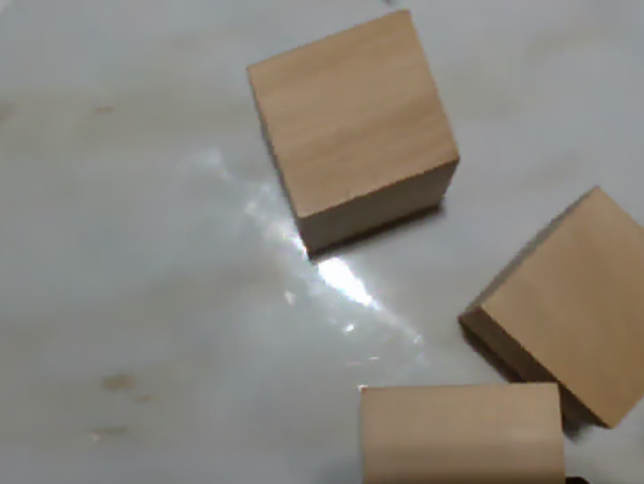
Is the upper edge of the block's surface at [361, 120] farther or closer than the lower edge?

Farther.

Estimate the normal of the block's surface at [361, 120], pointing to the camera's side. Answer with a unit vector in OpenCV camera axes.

[-0.02, -0.17, -0.99]

